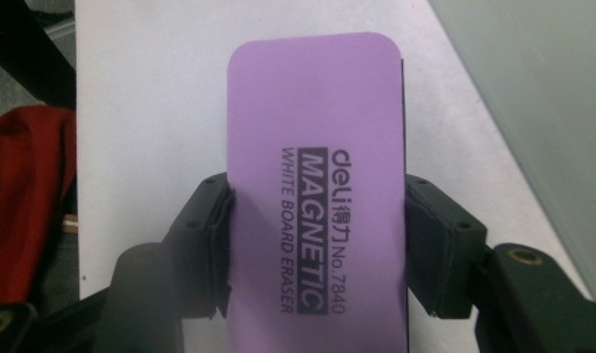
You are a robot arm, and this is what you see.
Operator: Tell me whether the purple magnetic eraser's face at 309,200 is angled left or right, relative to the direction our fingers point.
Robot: Left
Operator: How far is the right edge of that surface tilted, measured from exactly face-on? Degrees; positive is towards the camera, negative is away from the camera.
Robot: 3
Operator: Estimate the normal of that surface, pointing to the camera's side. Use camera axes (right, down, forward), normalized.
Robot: x=-0.10, y=-0.05, z=-0.99
